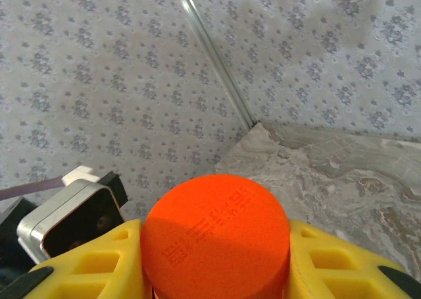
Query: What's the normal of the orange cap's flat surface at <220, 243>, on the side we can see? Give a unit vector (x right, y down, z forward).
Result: (-0.08, -0.74, -0.67)
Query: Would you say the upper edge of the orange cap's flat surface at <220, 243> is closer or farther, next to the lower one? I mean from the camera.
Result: Farther.
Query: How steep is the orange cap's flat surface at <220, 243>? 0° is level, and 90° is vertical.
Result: 26°.
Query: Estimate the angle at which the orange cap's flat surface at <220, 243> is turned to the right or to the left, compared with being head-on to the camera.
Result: 3° to the left.
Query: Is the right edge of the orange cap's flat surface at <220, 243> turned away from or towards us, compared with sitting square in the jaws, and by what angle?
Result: 3° towards us.
